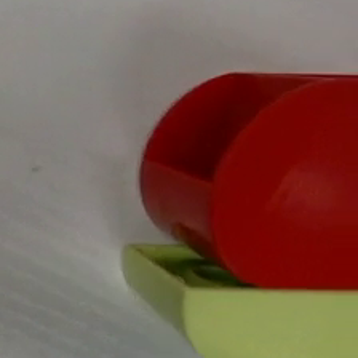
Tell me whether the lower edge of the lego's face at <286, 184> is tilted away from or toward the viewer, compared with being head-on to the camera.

away

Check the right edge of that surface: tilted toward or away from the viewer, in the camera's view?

away

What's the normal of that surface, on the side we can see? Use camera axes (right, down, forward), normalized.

x=0.40, y=0.20, z=-0.89

